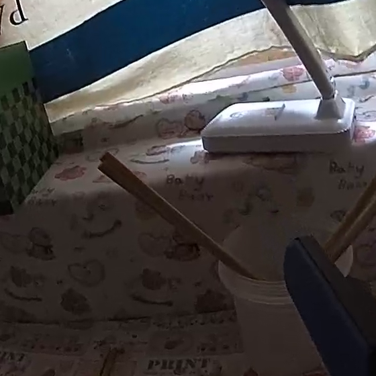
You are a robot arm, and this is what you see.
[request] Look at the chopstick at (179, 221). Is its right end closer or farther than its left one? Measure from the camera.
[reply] farther
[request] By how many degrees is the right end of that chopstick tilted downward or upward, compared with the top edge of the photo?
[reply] 38 deg down
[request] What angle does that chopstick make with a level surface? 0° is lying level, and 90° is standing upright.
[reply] 54 deg
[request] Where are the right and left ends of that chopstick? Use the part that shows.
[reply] (258, 283) and (100, 157)
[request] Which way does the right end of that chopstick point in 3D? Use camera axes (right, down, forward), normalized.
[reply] [0.73, 0.61, 0.32]
